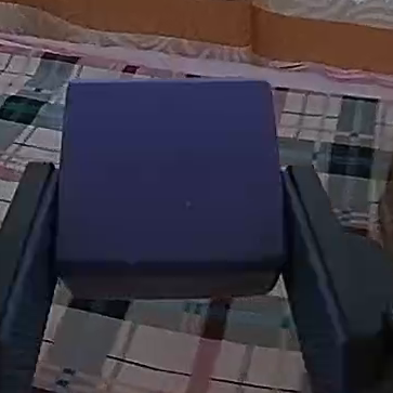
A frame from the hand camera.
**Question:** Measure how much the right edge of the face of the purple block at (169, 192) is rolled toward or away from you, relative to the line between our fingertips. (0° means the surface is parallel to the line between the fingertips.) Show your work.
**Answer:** Normal (right, down, forward): [0.01, -0.40, -0.92]
Line between the fingertips: [1.00, 0.00, 0.05]
Result: toward by 2°

